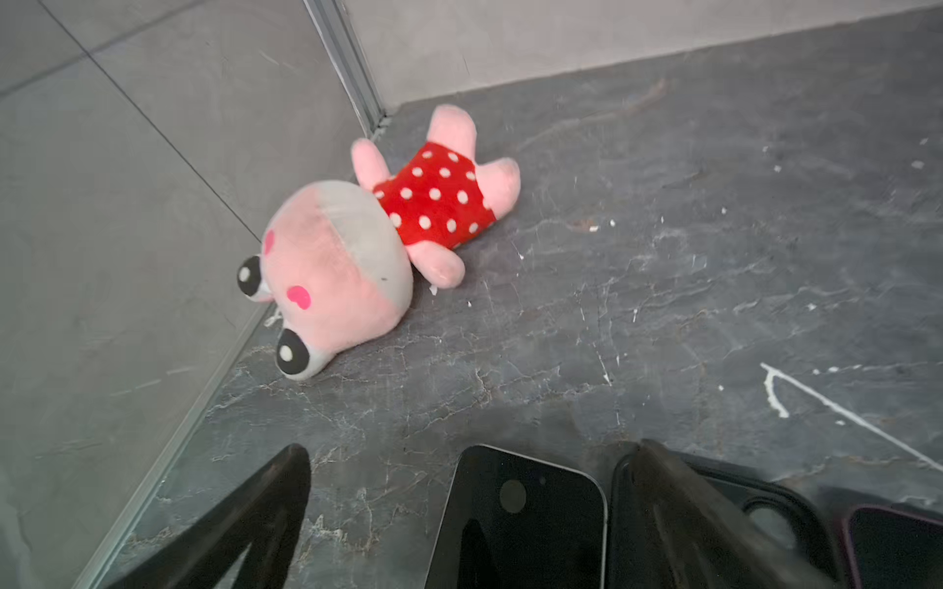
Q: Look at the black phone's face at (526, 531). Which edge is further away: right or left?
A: Left.
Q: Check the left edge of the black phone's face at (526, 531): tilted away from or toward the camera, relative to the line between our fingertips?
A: Away.
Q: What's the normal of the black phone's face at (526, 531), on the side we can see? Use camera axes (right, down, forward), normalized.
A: [-0.29, -0.59, -0.75]
